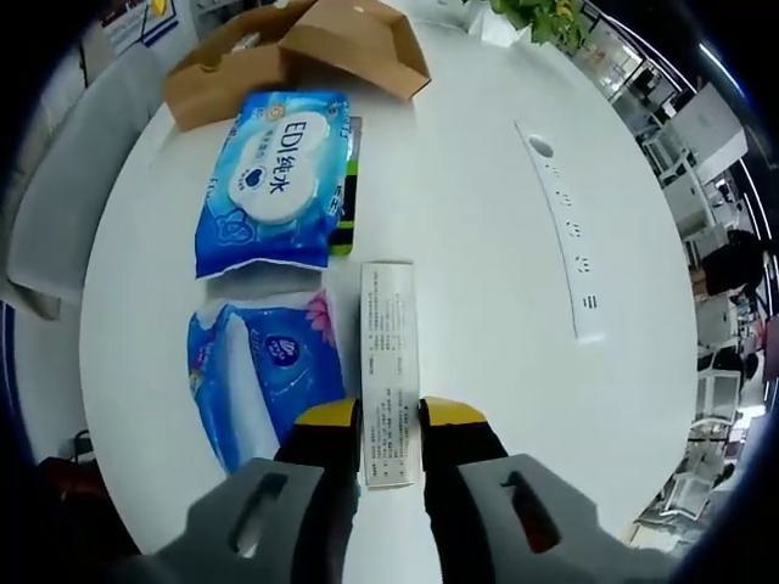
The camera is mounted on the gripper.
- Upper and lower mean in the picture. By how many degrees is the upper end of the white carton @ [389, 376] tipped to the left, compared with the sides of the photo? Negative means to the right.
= 2
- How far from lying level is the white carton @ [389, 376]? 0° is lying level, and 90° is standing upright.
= 0°
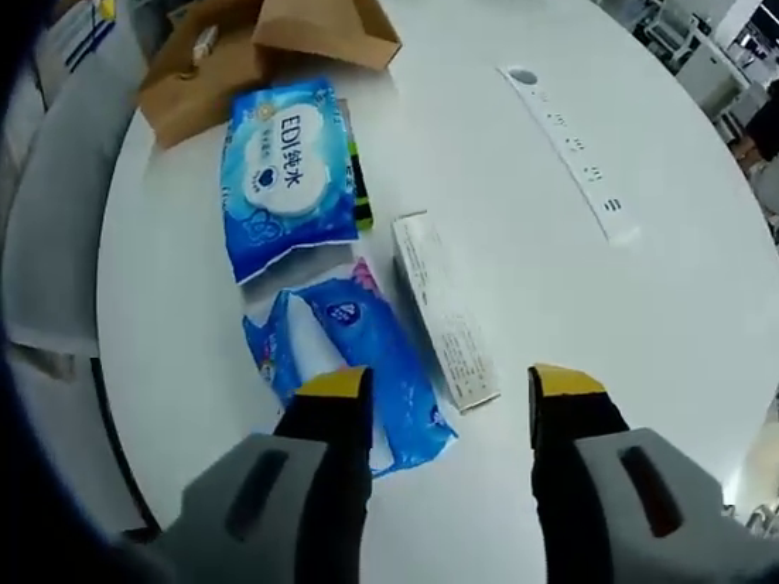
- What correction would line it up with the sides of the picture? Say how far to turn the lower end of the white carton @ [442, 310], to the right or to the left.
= Turn it to the left by 22°
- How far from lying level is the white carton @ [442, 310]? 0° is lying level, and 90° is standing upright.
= 0°
